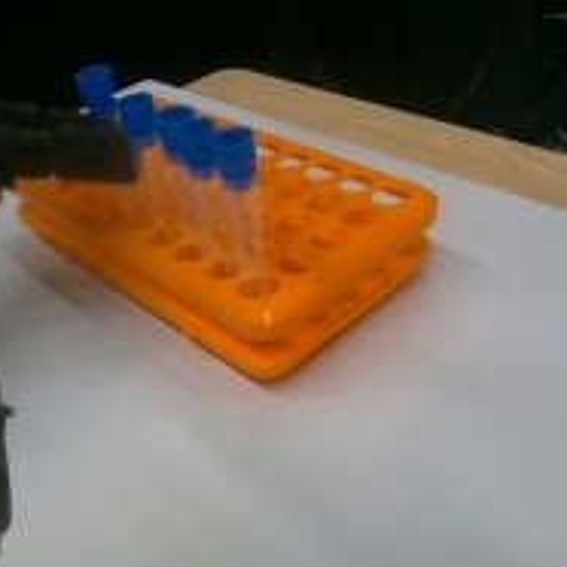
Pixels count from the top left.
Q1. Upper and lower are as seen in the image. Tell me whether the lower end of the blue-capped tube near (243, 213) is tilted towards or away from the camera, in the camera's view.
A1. away

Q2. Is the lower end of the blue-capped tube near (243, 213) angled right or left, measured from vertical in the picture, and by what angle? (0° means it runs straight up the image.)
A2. right by 10°

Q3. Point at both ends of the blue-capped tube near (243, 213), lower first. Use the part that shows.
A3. (258, 295) and (227, 127)

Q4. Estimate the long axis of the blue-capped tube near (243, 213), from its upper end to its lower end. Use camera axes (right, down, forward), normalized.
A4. (0.10, 0.73, 0.67)

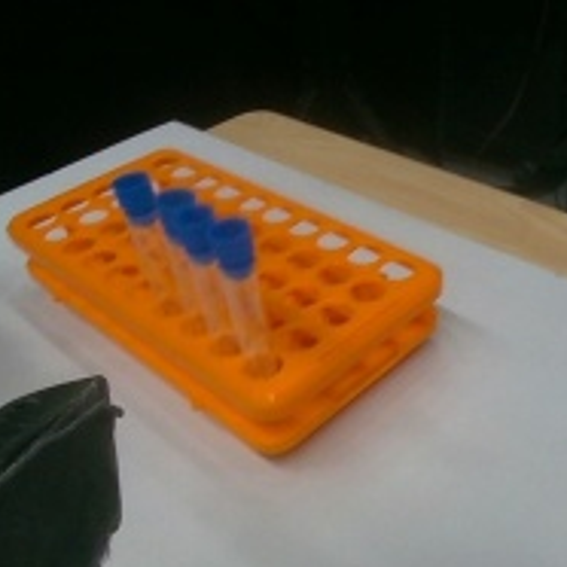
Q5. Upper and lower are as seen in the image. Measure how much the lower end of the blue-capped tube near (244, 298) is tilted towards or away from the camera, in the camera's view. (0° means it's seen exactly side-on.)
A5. away by 38°

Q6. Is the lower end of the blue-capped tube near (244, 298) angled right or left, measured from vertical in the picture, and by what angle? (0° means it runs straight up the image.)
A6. right by 12°

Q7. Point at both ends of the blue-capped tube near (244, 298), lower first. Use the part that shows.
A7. (260, 377) and (227, 218)

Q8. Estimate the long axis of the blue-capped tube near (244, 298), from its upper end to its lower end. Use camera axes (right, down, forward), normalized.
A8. (0.12, 0.79, 0.60)

